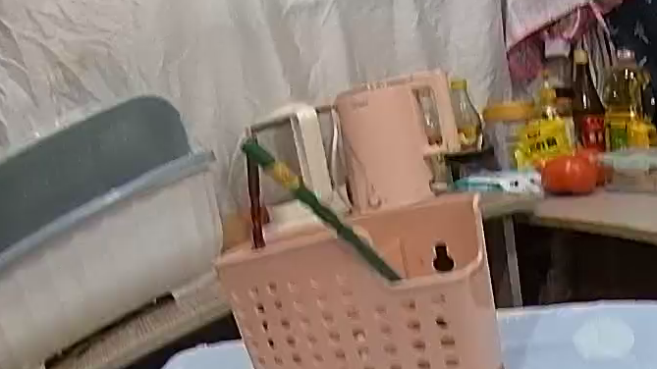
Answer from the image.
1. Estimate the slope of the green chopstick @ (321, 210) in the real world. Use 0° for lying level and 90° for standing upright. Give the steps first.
Ends: left (243, 141); right (399, 282)
Axis, right to left (right, down, forward): (-0.67, -0.67, -0.32)
Up: (-0.28, -0.96, -0.08)
Result: 59 deg.
